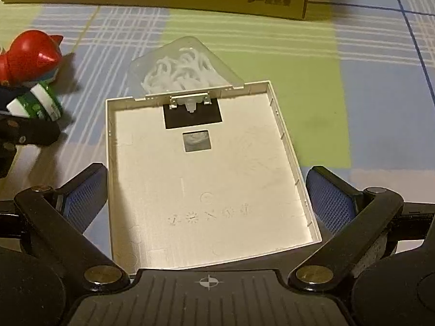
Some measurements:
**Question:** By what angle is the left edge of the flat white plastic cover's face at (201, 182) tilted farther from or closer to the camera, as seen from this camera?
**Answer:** 0 deg

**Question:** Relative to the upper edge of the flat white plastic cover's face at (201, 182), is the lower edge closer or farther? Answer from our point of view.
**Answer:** closer

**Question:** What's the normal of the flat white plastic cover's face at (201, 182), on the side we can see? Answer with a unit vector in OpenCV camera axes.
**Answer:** x=0.04, y=-0.42, z=-0.90

